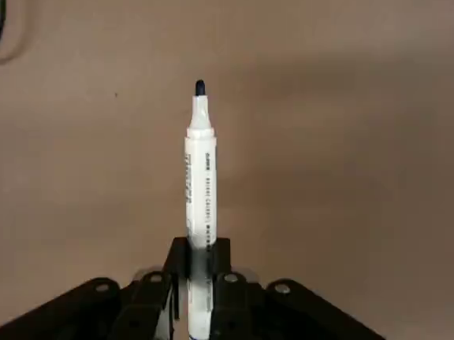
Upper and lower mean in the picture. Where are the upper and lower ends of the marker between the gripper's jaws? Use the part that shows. [201, 80] and [200, 339]
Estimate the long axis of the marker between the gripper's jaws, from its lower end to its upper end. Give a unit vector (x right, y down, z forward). (0.01, -0.99, -0.12)
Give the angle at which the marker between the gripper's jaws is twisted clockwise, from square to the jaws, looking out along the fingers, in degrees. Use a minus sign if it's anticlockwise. 1
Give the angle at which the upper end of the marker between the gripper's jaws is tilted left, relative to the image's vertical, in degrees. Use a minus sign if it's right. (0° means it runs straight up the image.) 0
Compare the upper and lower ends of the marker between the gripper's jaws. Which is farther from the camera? The lower end
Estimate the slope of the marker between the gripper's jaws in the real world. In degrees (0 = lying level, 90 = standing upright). 9 degrees
